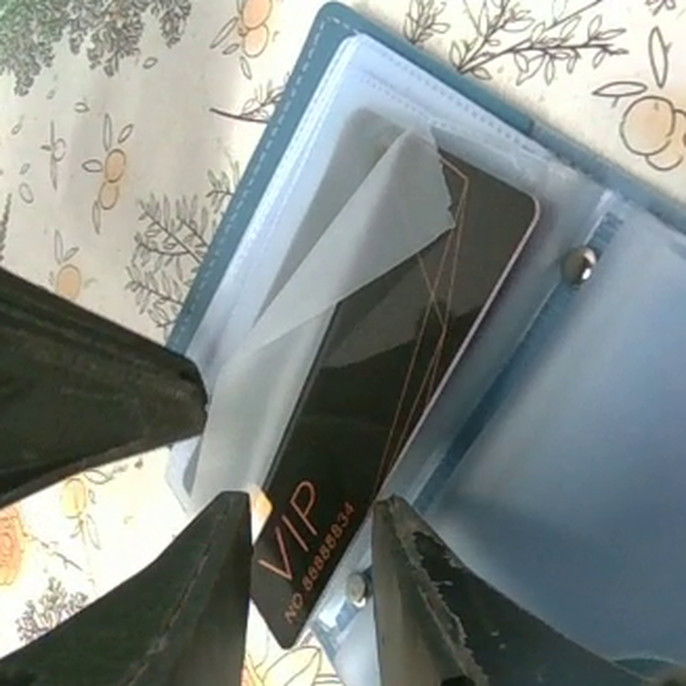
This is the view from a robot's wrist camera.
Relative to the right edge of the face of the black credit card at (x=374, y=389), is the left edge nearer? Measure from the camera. no
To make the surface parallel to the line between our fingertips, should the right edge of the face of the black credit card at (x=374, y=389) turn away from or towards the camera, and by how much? turn it 39° away from the camera
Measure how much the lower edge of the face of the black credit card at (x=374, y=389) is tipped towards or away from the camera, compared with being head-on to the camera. 6° towards the camera
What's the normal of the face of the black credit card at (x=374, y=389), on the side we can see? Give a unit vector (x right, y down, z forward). x=-0.62, y=-0.13, z=-0.78
